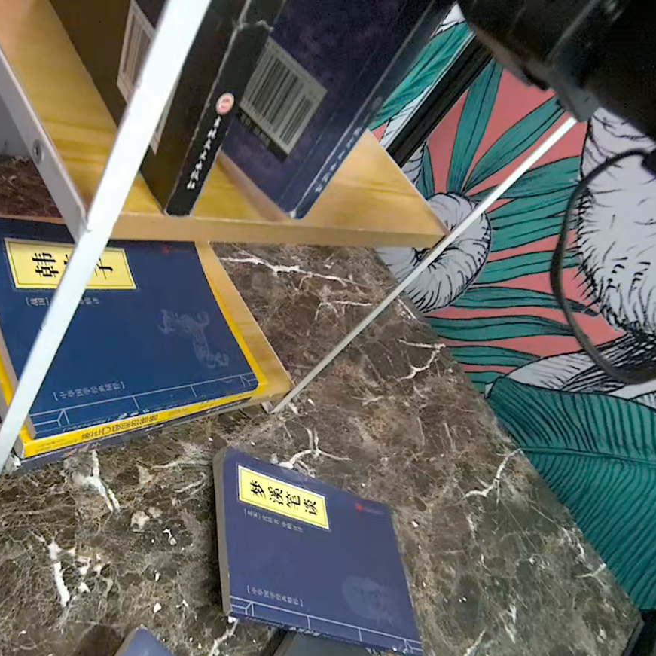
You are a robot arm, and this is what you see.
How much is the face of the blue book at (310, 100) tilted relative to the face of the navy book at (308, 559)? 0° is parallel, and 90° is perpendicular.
90°
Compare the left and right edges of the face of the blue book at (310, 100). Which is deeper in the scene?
The left edge
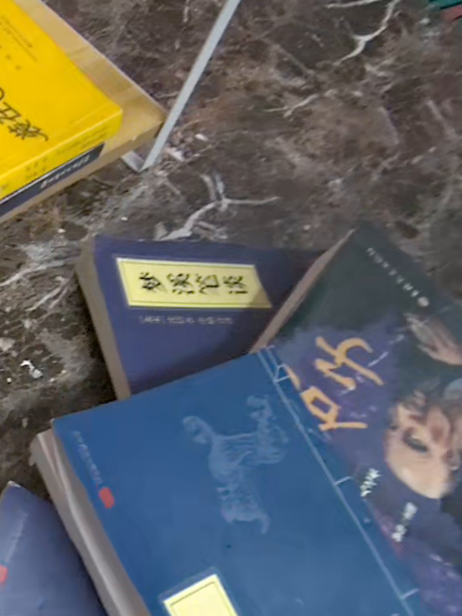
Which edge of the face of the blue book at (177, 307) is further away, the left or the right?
The right edge
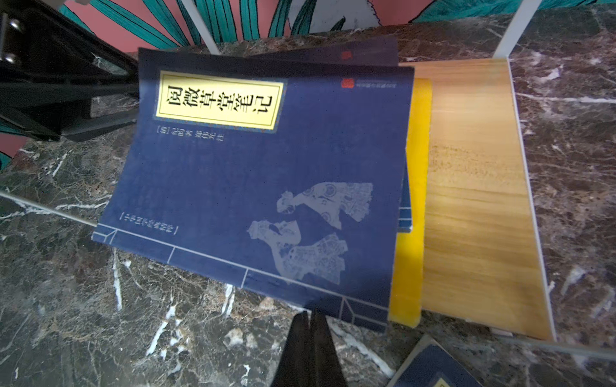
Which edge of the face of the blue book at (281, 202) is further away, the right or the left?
The left edge
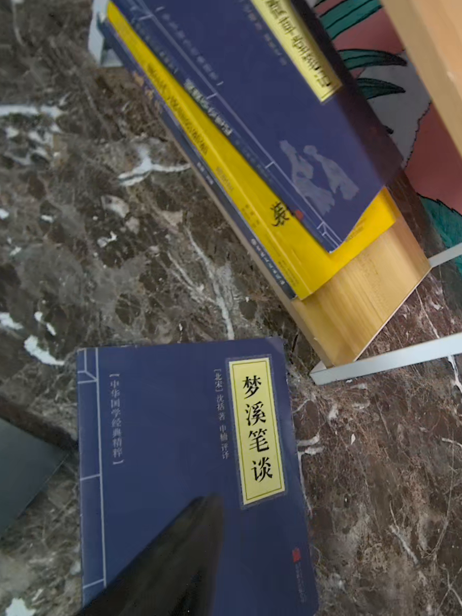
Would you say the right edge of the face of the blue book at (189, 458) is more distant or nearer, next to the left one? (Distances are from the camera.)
More distant
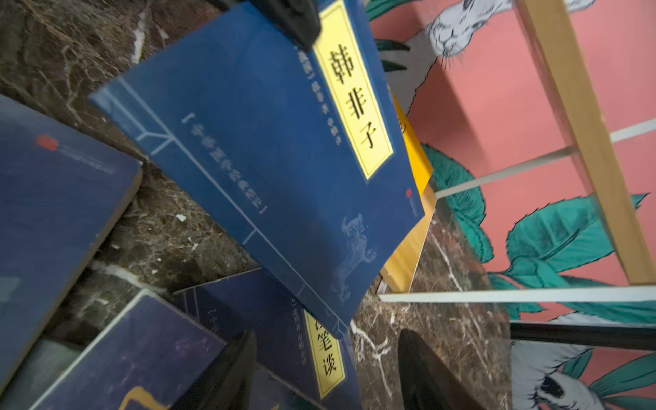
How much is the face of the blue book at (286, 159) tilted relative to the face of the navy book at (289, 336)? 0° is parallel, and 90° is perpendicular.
20°
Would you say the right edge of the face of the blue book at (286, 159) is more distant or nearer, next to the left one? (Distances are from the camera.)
More distant
